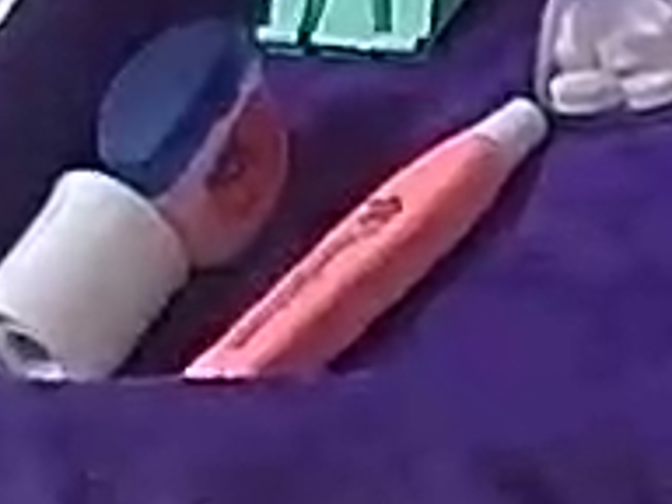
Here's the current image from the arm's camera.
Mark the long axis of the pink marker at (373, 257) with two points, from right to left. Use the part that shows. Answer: (543, 115) and (207, 405)
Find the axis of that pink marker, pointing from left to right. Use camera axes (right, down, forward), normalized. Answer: x=0.74, y=-0.60, z=0.31
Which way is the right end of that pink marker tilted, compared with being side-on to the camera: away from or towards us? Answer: away
